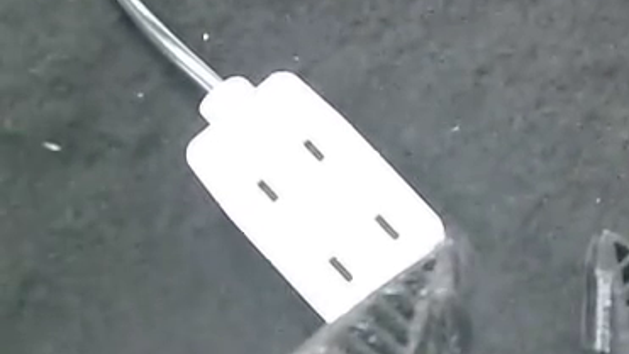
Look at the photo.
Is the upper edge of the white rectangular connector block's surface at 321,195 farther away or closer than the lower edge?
Farther away.
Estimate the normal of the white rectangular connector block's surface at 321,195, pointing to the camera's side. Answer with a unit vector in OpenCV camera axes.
(-0.22, -0.21, -0.95)
